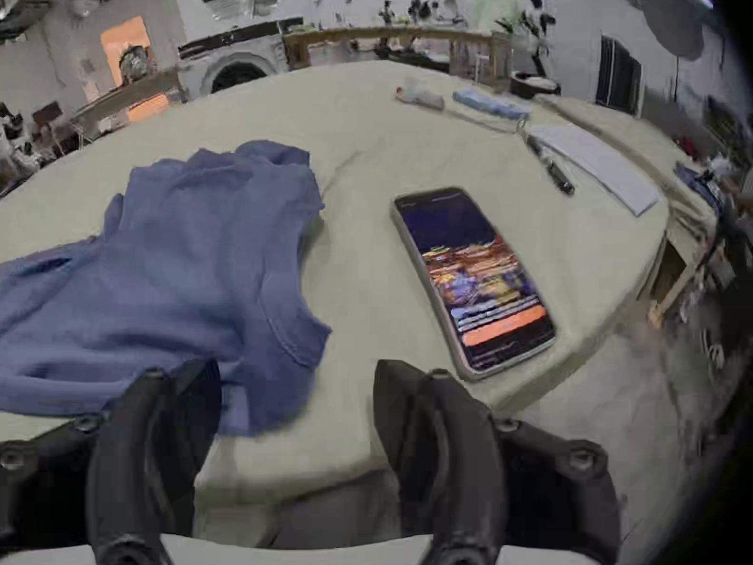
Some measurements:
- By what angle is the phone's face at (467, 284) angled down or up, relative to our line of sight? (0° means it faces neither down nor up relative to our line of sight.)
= Up by 37°
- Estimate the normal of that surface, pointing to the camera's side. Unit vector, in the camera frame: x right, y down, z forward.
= [0.02, -0.58, -0.81]
